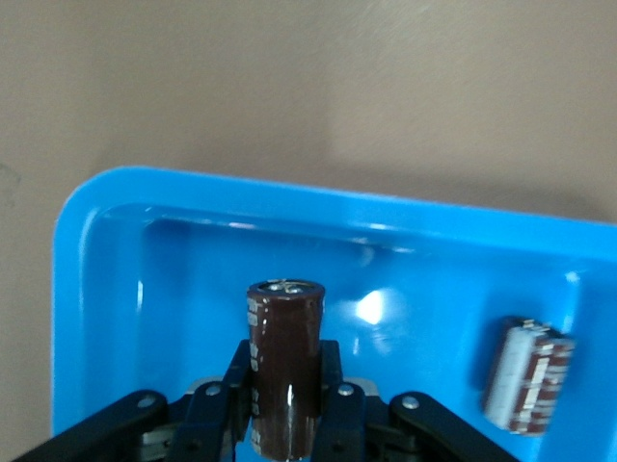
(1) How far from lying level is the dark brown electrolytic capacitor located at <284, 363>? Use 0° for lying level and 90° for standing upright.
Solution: 4°
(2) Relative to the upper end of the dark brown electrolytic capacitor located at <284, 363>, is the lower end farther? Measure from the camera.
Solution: Yes
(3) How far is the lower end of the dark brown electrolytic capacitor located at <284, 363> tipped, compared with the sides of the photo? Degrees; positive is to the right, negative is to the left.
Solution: 2
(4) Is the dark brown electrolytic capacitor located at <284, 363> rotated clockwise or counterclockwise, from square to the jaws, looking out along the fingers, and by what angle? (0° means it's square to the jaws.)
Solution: 0°
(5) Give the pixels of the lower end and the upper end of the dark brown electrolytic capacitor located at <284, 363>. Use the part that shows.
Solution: <287, 460> and <282, 279>
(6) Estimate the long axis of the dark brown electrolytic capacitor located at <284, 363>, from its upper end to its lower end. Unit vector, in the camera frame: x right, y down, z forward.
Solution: [0.02, 1.00, 0.07]
